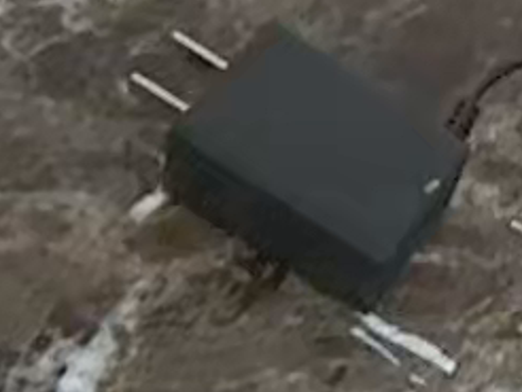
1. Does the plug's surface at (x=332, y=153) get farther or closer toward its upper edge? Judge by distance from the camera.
Farther.
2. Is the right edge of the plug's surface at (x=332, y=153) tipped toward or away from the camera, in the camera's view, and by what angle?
Away from the camera by 7°.
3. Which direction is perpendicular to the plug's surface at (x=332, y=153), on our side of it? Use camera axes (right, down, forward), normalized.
[0.07, -0.45, -0.89]
